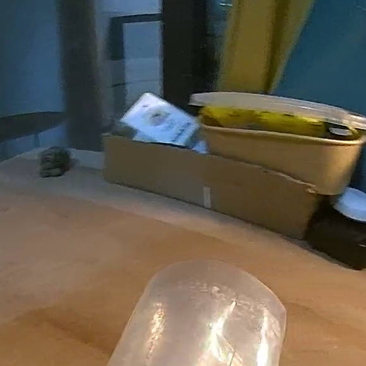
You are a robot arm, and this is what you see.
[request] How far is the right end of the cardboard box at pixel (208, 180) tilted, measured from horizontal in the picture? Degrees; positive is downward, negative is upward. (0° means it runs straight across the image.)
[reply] 17
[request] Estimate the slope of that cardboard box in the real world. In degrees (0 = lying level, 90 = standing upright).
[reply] 3°
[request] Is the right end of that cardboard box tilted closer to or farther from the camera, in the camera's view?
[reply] closer to the camera
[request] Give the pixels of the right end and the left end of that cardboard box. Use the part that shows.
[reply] (313, 218) and (100, 152)
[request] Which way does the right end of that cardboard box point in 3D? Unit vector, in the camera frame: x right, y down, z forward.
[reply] [0.86, 0.26, -0.44]
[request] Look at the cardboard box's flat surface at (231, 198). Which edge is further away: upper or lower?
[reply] the lower edge
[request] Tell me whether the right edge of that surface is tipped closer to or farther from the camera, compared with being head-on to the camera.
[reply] closer to the camera
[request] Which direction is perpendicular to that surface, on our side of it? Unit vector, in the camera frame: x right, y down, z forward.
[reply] [-0.49, 0.39, -0.78]
